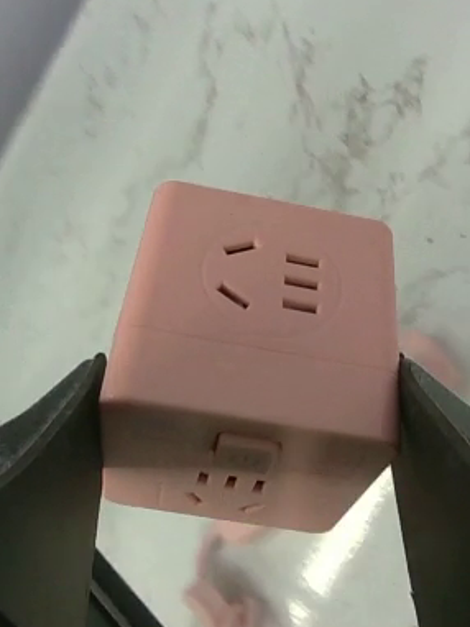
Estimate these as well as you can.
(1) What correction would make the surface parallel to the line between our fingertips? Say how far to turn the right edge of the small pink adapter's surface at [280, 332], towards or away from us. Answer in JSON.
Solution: {"turn": "towards", "degrees": 10}
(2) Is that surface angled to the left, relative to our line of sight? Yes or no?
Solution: no
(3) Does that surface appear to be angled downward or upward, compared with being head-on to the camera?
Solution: up
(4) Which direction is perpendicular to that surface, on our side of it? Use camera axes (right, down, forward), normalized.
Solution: (0.14, -0.47, -0.87)
